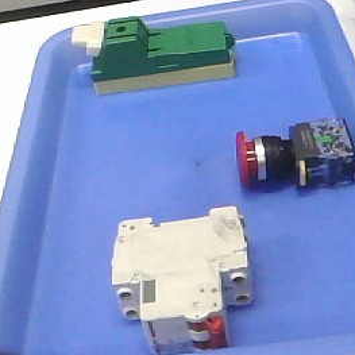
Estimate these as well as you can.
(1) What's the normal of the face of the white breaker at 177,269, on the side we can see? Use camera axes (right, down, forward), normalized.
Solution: x=-0.16, y=-0.66, z=-0.73
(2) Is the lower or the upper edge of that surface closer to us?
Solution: Lower.
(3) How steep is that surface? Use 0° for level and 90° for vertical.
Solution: 1°.
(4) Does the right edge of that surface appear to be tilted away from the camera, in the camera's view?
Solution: No.
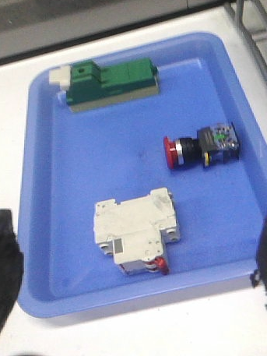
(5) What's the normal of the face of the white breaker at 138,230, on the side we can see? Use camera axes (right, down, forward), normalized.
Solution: x=-0.22, y=-0.51, z=-0.83
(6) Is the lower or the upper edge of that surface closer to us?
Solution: Lower.
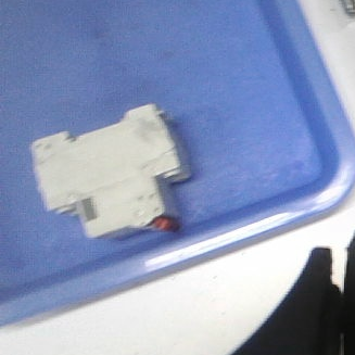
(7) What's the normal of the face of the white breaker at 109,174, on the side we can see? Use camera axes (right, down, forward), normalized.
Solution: x=-0.25, y=-0.15, z=-0.96
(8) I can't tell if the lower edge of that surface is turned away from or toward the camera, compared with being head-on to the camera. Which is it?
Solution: Toward.
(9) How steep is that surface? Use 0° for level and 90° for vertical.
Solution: 1°.
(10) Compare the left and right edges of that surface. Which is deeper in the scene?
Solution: Left.
